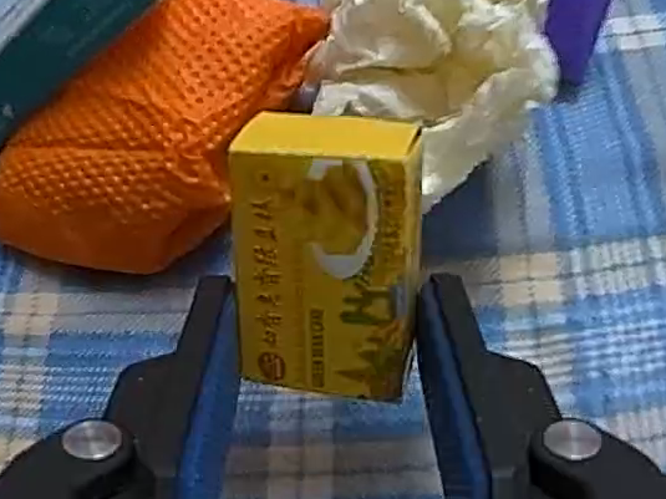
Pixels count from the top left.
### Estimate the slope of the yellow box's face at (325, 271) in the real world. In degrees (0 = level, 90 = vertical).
50°

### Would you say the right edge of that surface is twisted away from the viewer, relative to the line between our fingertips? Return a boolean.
False

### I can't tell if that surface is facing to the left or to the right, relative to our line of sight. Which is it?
Left

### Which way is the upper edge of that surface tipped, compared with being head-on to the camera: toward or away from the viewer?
Toward

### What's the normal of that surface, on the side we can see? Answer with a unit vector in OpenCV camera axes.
x=-0.21, y=0.37, z=-0.91

